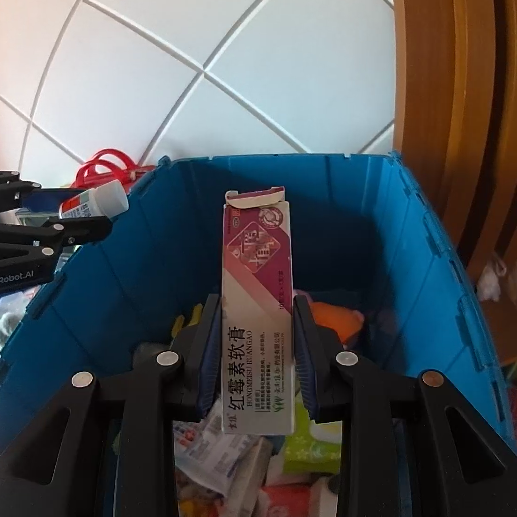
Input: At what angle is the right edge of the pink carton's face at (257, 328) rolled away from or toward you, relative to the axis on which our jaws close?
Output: 3 deg toward
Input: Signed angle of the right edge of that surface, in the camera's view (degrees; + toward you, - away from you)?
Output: 3
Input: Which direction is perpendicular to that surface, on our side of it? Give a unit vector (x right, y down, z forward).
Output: x=-0.05, y=-0.28, z=-0.96
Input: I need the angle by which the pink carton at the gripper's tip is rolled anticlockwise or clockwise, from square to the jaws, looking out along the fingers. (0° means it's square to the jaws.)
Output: 0 deg
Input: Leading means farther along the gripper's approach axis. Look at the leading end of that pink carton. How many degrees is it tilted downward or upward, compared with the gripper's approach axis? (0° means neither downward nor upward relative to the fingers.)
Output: 53 deg up
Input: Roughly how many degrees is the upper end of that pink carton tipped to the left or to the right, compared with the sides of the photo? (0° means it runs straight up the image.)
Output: 0 deg
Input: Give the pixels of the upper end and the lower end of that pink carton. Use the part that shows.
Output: (257, 187) and (257, 435)
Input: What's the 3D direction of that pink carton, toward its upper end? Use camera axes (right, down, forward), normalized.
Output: x=0.00, y=-0.96, z=0.28
